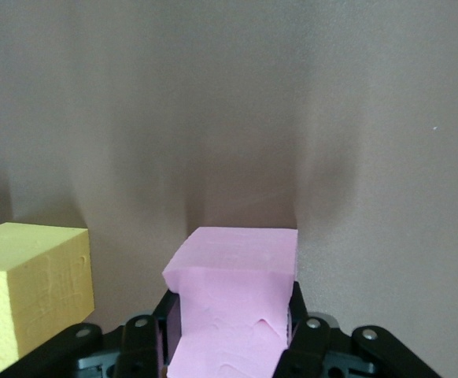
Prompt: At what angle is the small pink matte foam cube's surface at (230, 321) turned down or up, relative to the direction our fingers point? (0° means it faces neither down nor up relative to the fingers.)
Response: Down by 5°.

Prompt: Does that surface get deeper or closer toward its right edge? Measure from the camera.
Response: Closer.

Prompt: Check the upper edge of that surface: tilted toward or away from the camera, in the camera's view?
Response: Toward the camera.

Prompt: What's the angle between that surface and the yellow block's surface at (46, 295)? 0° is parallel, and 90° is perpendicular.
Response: 88°.

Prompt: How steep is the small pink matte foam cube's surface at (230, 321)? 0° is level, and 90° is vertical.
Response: 2°.

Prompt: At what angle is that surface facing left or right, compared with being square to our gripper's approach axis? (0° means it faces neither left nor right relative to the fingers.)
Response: Left by 4°.

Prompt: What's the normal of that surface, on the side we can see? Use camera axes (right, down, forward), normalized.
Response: (-0.16, 0.17, -0.97)

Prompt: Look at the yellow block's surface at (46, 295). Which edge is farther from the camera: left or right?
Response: The right edge.

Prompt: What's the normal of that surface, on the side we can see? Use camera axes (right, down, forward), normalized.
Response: (0.98, 0.05, -0.18)

